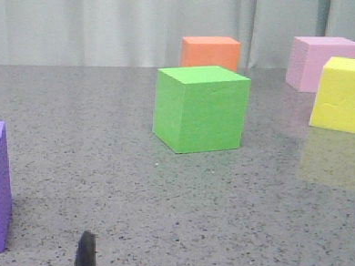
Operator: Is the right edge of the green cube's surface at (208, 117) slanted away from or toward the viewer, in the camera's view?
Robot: away
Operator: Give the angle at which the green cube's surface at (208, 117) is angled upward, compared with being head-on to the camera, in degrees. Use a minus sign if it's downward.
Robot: -20
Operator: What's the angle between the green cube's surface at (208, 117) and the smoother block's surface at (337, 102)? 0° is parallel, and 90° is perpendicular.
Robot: 46°
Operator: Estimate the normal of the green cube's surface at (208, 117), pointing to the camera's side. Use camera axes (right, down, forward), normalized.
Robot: [0.39, 0.33, -0.86]
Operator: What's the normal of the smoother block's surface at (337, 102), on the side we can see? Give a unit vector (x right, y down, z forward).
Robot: [-0.38, 0.29, -0.88]
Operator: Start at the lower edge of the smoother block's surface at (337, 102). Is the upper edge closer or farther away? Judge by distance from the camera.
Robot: closer
